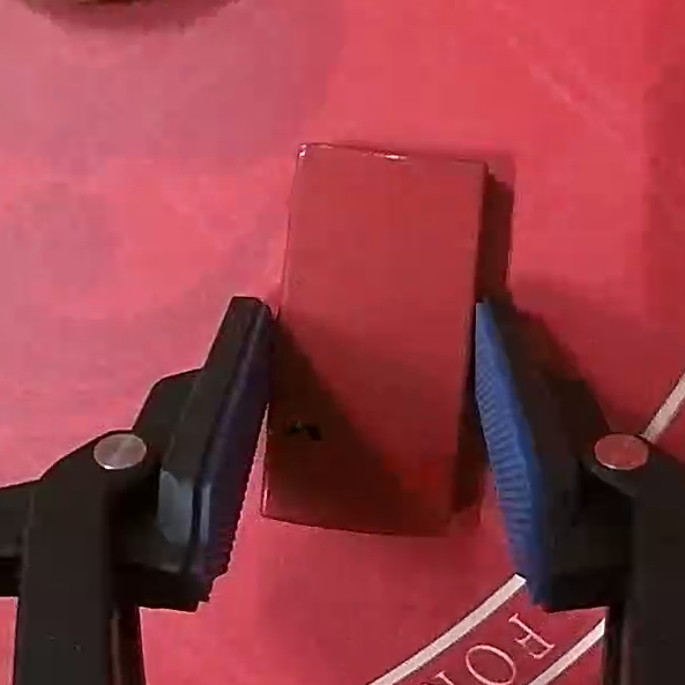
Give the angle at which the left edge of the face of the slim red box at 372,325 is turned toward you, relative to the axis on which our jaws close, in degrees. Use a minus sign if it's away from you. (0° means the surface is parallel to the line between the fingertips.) 0
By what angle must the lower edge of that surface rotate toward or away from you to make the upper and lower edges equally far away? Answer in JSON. {"turn": "toward", "degrees": 2}
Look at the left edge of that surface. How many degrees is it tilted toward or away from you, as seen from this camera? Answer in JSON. {"direction": "none", "degrees": 0}
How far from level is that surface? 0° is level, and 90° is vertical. 1 degree
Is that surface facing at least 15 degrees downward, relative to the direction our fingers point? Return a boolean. false
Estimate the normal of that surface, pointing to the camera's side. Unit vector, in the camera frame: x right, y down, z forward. [-0.05, 0.06, -1.00]
